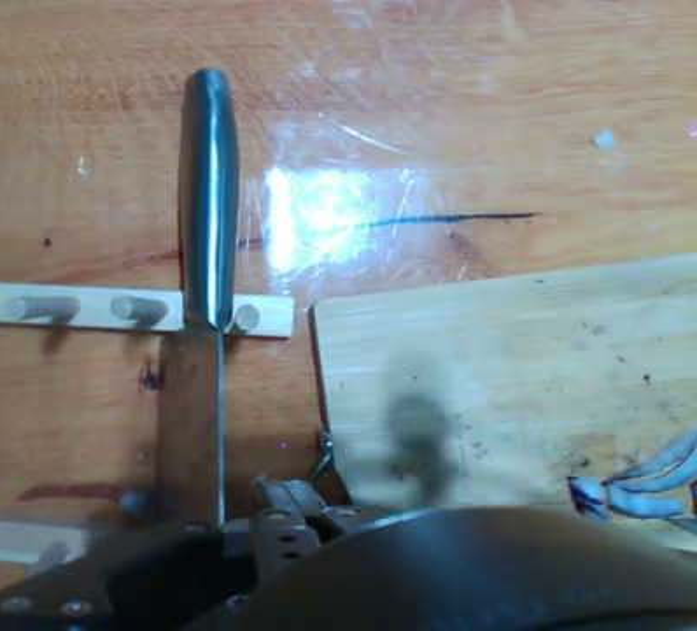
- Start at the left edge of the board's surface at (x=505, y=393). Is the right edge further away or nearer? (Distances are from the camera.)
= Further away
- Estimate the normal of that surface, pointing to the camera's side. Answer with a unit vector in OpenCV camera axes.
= [0.12, -0.02, -0.99]
